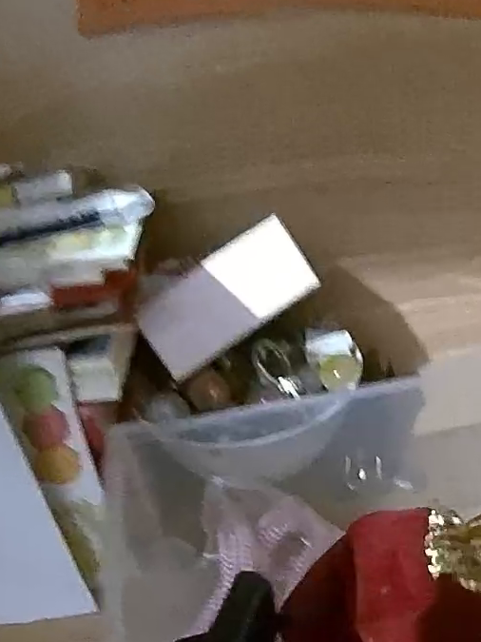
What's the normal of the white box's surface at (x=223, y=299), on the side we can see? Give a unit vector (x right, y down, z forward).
x=0.00, y=0.20, z=-0.98
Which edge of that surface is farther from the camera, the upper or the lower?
Lower
